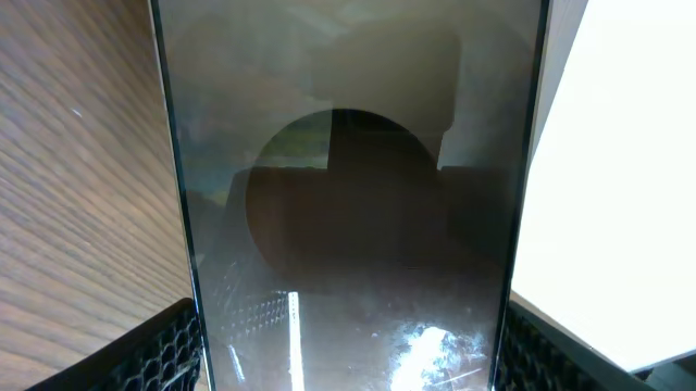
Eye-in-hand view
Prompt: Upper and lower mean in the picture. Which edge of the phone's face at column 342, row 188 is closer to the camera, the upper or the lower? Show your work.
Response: Normal (right, down, forward): x=-0.02, y=0.29, z=-0.96
Result: Upper

